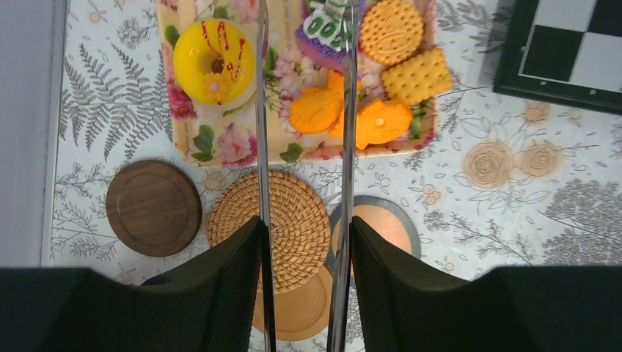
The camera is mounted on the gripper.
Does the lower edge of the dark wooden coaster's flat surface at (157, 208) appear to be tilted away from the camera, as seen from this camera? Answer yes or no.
Yes
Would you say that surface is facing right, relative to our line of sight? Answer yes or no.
No
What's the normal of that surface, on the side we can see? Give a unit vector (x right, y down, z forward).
[-0.09, 0.14, -0.99]
